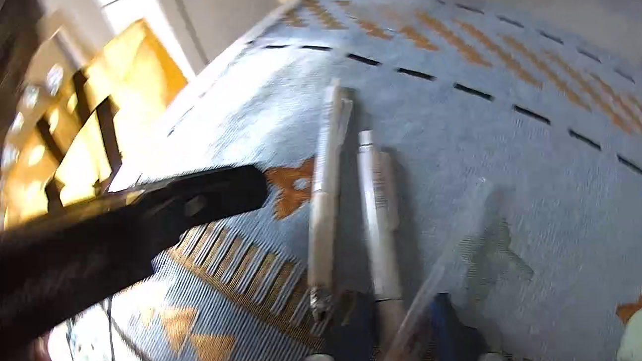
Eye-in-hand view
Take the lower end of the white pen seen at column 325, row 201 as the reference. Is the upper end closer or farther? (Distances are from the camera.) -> farther
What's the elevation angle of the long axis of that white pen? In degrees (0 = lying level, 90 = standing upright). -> 1°
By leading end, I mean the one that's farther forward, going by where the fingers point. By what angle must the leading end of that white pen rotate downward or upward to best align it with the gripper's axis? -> turn it down by 53°
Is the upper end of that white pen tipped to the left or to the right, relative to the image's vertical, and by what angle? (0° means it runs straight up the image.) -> right by 5°
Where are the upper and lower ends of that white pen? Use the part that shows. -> column 340, row 79 and column 318, row 324
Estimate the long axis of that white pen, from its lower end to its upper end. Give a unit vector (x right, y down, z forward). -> [0.09, -0.86, 0.50]
